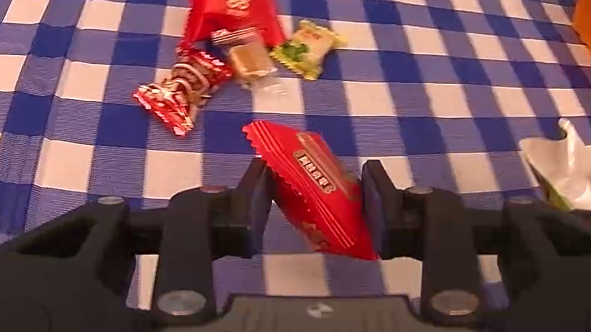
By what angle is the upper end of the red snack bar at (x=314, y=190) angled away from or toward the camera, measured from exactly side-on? 11° away from the camera.
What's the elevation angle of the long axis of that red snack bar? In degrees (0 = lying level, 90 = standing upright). 5°.
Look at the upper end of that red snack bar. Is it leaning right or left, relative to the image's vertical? Left.
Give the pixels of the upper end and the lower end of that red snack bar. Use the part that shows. (x=264, y=112) and (x=366, y=266)
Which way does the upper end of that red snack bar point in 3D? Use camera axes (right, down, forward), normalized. [-0.52, -0.82, 0.24]
